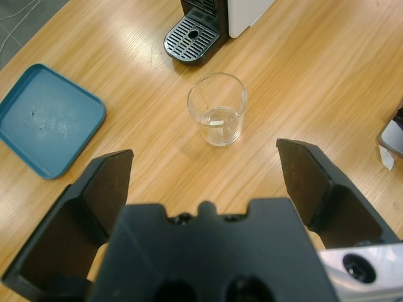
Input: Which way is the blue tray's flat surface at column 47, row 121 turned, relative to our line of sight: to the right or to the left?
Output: To the left.
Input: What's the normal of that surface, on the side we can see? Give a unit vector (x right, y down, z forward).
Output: [-0.17, -0.28, -0.95]
